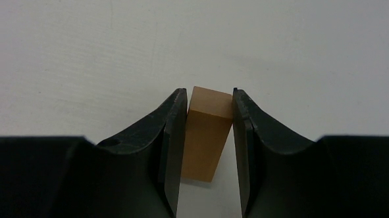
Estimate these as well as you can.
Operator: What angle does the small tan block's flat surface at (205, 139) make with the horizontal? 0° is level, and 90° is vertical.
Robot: 63°
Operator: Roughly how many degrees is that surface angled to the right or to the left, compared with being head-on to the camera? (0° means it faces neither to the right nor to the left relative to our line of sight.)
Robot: to the left by 3°
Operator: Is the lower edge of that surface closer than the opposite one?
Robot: nope
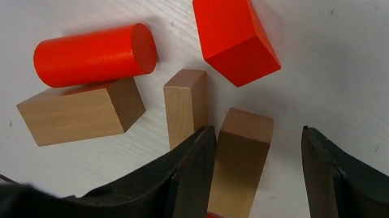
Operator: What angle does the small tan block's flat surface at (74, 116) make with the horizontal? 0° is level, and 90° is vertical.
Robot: 1°
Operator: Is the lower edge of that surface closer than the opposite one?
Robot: nope
